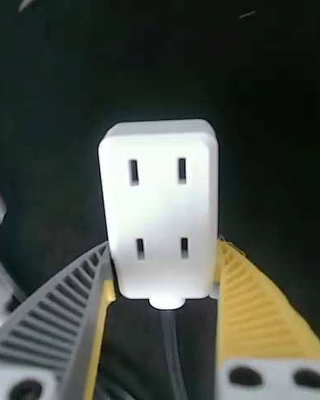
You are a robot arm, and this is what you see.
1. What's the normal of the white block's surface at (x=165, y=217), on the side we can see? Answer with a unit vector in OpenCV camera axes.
[-0.06, 0.39, -0.92]
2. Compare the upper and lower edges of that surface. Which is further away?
Lower.
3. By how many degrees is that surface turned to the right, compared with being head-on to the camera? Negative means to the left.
-3
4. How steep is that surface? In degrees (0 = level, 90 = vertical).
11 deg.
